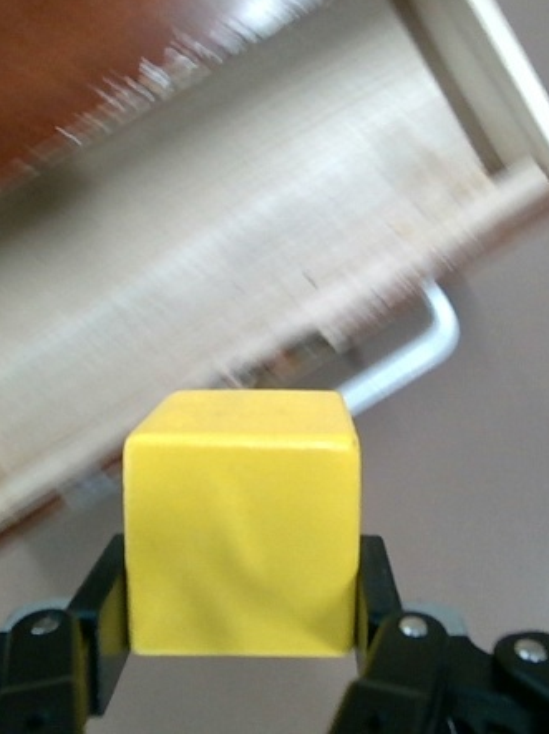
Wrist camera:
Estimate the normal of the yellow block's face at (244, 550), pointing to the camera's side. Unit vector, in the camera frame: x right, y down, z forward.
[-0.01, 0.12, -0.99]
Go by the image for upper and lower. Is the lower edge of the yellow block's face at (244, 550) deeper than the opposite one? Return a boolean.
true
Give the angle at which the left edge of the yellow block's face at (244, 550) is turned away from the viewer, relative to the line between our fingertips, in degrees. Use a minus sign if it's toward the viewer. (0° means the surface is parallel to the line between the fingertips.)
-1
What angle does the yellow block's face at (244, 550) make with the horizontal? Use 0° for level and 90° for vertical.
4°
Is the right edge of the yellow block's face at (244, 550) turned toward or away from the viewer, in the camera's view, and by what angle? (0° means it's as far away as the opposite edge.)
toward the viewer by 3°
